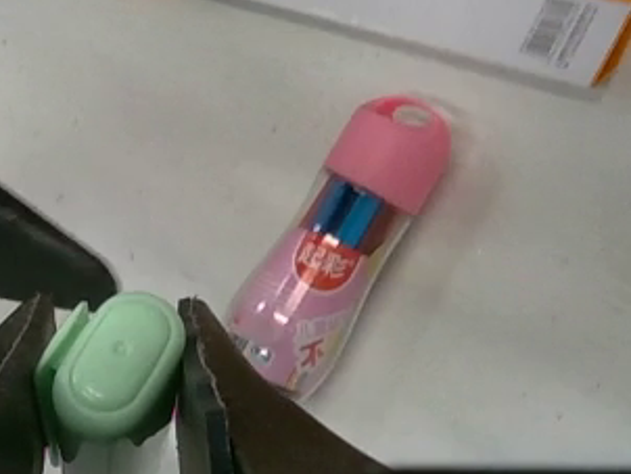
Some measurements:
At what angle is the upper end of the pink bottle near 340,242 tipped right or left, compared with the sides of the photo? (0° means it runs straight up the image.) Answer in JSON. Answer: {"direction": "right", "degrees": 31}
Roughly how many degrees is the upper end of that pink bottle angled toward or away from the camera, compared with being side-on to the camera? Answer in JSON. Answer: {"direction": "none", "degrees": 0}
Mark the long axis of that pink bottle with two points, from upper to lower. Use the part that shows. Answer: 424,104 and 259,375
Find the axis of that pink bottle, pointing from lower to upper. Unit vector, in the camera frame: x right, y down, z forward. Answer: (0.51, -0.86, -0.01)
